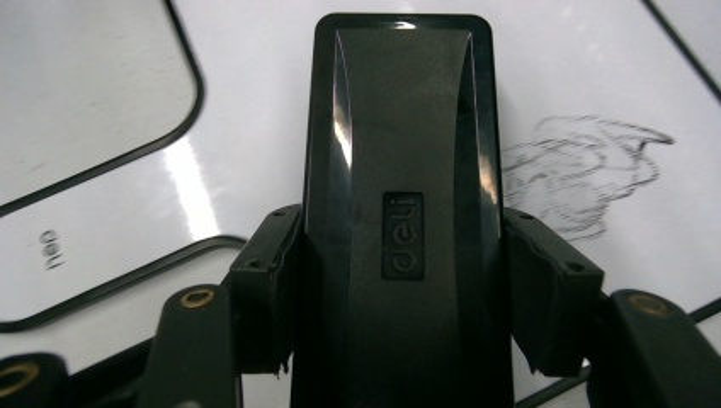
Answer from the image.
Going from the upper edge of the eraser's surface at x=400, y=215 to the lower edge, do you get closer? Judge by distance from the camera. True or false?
true

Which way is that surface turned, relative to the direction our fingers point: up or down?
up

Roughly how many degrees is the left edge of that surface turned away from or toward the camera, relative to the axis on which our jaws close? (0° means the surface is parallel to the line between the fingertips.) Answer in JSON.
{"direction": "away", "degrees": 3}

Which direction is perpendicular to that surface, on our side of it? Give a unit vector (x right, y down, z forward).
(-0.04, -0.25, -0.97)

